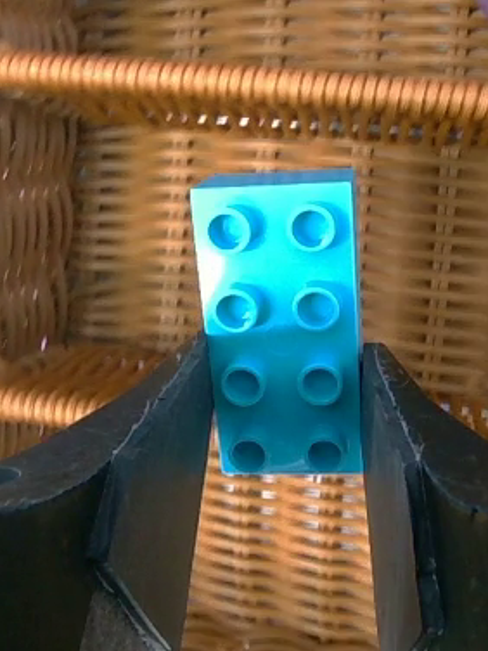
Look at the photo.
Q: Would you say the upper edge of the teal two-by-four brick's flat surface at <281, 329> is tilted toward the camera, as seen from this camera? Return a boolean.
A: true
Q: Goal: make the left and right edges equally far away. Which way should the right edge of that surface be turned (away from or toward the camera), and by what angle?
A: turn it 6 degrees away from the camera
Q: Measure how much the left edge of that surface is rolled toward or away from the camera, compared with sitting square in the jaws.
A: 3 degrees away
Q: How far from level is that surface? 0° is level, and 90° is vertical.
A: 7 degrees
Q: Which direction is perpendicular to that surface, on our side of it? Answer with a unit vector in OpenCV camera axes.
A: [-0.16, 0.27, -0.95]
